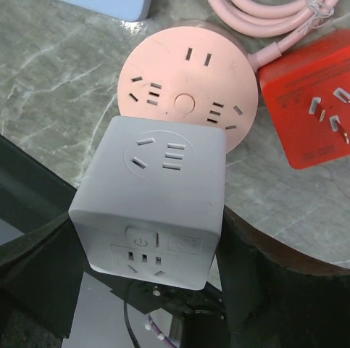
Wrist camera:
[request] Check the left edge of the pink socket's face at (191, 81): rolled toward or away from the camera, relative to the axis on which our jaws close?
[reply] away
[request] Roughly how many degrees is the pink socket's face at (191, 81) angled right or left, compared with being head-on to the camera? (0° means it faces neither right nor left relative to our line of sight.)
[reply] left by 7°
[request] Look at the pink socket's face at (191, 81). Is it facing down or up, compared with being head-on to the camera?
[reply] down
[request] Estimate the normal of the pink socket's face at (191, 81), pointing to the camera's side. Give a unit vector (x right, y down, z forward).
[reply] [-0.16, 0.54, -0.82]
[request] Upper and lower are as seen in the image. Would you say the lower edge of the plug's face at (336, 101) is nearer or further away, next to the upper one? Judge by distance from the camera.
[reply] further away
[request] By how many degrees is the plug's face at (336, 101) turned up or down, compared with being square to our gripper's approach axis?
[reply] up by 20°
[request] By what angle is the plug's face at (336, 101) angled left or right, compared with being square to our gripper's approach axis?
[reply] left by 13°
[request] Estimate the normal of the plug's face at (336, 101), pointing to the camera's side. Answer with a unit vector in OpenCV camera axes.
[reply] [-0.18, 0.50, -0.85]
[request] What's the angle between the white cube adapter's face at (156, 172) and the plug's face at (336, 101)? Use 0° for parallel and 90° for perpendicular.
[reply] 70°
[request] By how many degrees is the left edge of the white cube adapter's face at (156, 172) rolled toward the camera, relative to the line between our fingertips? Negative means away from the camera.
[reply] 1
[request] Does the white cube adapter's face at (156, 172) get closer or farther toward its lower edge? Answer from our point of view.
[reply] closer
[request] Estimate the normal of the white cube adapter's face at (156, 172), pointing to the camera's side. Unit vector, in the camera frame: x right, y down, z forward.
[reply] [0.04, -0.62, -0.78]
